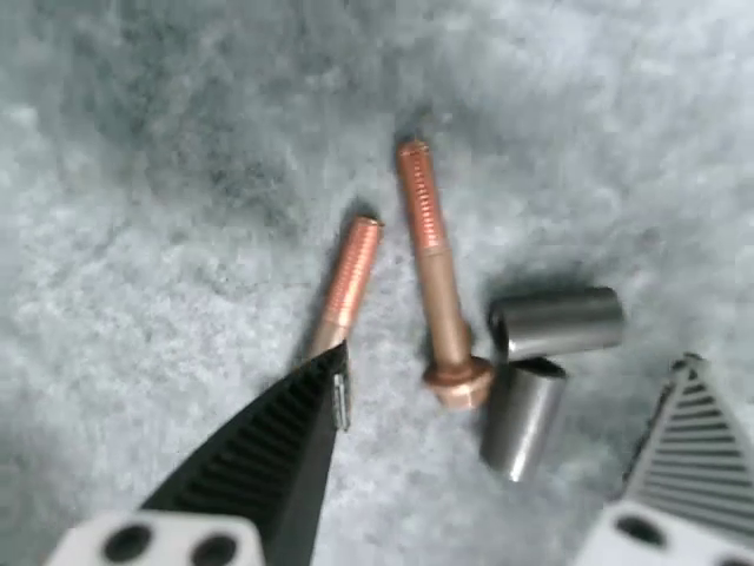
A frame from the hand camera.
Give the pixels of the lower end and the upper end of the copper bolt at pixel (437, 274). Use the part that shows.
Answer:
(466, 408) and (409, 141)
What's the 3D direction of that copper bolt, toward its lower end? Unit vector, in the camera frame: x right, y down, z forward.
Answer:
x=0.23, y=0.93, z=0.28
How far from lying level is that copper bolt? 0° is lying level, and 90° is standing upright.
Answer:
1 degree
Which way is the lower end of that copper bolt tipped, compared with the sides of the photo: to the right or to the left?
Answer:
right
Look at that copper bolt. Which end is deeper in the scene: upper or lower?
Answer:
lower
